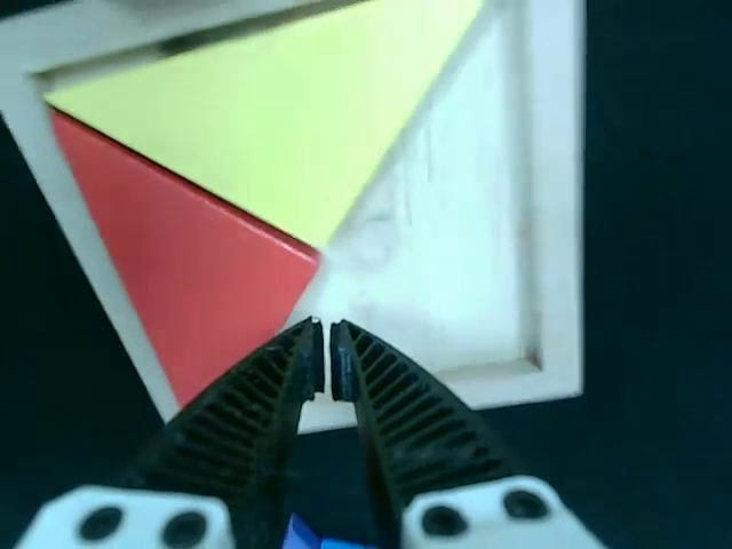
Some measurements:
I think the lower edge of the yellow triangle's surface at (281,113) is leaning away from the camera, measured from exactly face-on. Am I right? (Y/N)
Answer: Y
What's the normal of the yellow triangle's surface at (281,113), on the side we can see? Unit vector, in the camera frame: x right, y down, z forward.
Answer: (0.02, 0.45, -0.89)
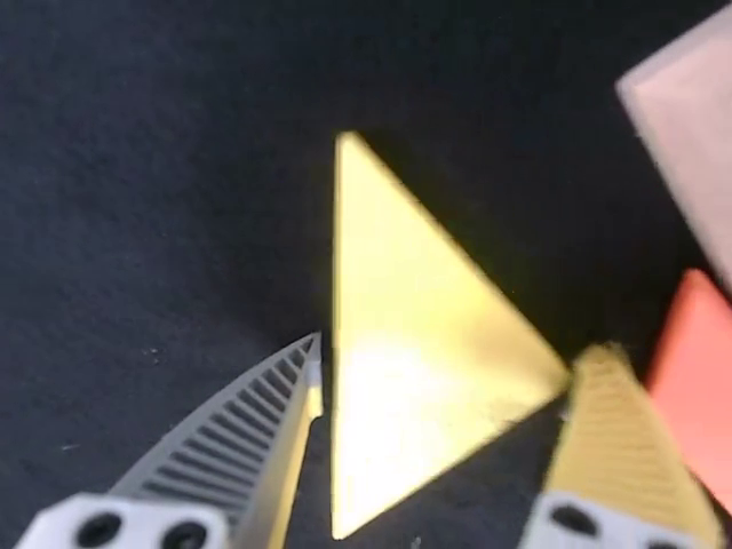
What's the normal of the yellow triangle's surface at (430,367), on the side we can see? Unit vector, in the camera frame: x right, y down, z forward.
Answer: (-0.04, 0.30, -0.95)
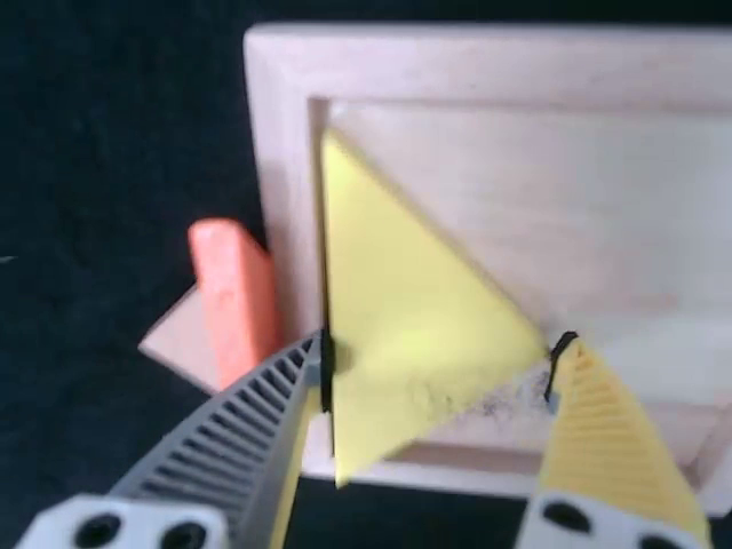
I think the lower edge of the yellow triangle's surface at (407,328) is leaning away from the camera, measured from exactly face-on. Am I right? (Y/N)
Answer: Y
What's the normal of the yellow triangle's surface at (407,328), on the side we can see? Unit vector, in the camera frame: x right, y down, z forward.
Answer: (-0.06, 0.55, -0.83)
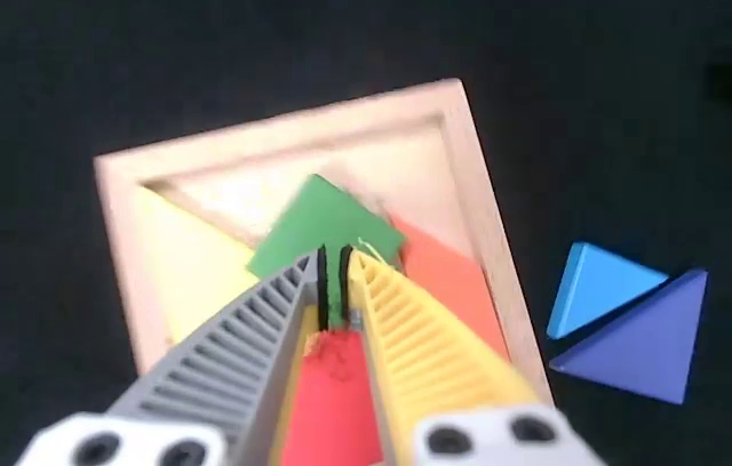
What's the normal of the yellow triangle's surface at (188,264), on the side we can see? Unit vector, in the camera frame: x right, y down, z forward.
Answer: (0.18, -0.07, -0.98)
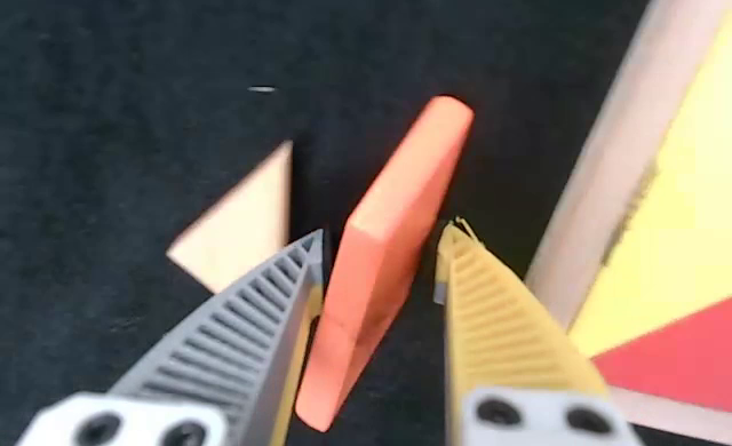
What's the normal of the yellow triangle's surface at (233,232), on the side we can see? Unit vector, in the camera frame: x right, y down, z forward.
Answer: (0.08, 0.41, -0.91)
